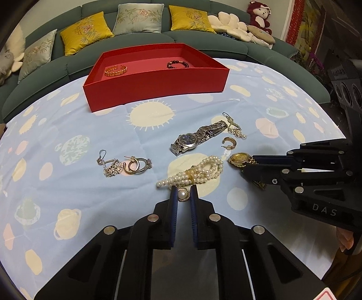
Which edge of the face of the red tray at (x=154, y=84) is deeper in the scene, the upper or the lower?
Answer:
The lower edge.
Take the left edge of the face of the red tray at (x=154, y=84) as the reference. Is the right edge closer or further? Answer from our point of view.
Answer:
Further.
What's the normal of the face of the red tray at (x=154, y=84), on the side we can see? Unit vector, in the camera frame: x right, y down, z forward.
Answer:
(0.33, 0.78, -0.54)
